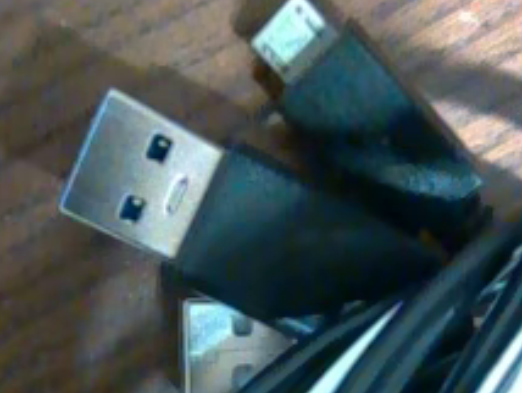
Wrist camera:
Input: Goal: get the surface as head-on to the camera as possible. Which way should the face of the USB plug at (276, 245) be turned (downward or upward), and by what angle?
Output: turn it 7° upward
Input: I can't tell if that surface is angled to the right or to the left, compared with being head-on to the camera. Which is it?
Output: to the right
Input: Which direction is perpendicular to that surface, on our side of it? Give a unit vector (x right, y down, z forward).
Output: x=0.23, y=0.07, z=-0.97
